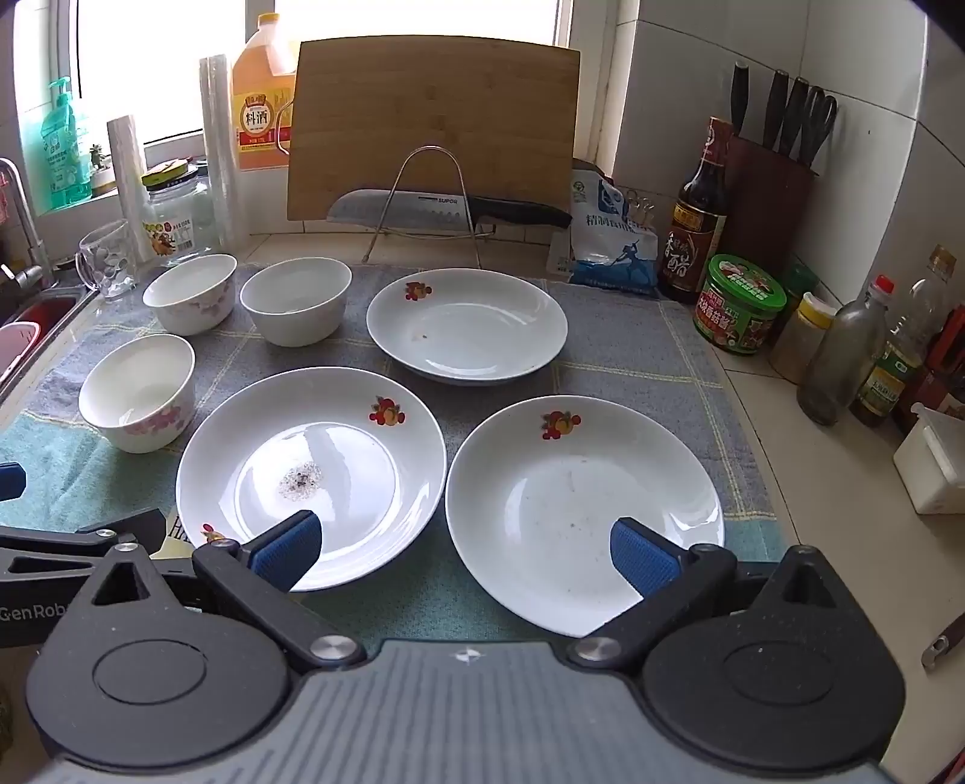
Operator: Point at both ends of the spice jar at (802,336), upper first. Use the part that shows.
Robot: (823,298) and (779,374)
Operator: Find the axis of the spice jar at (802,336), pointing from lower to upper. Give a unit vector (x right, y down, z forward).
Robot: [0.19, -0.75, -0.63]
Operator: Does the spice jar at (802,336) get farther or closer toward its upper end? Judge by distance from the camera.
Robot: closer
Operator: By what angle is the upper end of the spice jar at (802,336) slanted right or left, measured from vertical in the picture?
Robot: 30 degrees right
